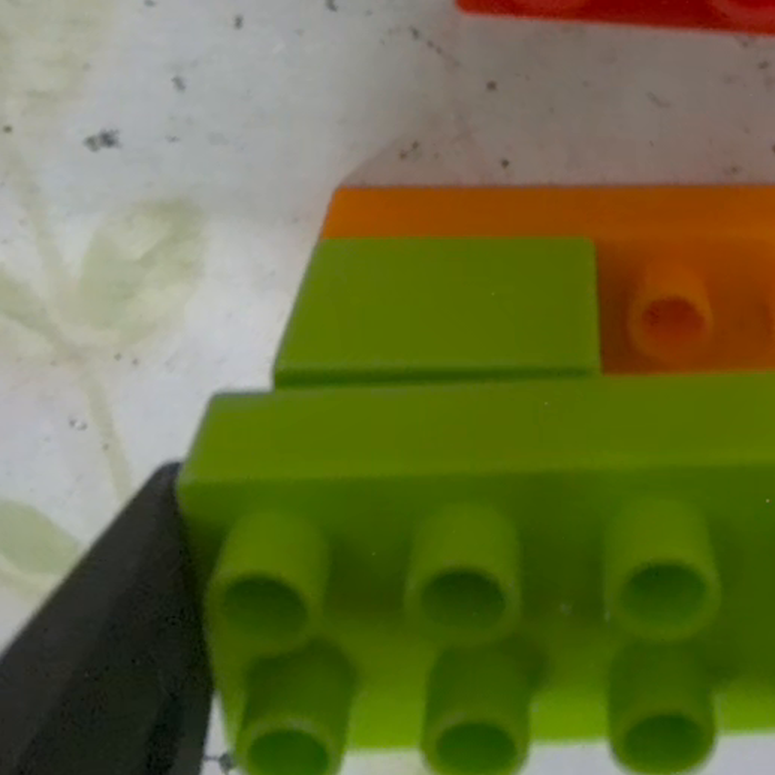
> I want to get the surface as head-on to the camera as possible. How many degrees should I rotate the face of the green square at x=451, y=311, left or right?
Turn it right by 3 degrees.
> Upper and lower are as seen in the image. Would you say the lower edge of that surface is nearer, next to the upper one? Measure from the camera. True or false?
True.
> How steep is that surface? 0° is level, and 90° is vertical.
89 degrees.
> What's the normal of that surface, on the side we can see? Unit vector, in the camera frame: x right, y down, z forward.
(-0.07, -0.73, -0.68)
